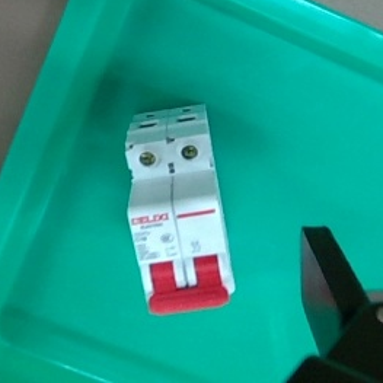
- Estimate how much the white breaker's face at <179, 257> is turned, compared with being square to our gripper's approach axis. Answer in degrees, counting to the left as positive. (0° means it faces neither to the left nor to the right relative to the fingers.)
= 4
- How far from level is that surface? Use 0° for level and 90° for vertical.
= 8 degrees.
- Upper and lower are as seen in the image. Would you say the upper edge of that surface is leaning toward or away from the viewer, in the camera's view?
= Toward.
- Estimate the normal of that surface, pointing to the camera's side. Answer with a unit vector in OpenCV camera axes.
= (-0.03, 0.35, -0.94)
